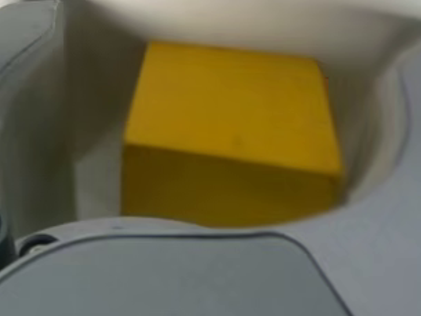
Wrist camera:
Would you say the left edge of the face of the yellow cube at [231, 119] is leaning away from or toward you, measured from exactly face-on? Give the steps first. Normal (right, down, forward): (0.13, -0.70, -0.70)
Result: toward
